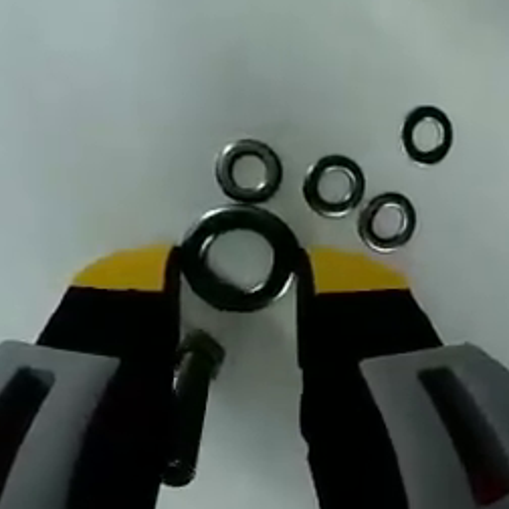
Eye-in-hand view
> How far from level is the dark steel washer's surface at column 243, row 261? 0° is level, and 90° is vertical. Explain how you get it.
Normal (right, down, forward): x=0.02, y=0.28, z=-0.96
Up: x=0.04, y=0.27, z=-0.96
Result: 1 deg
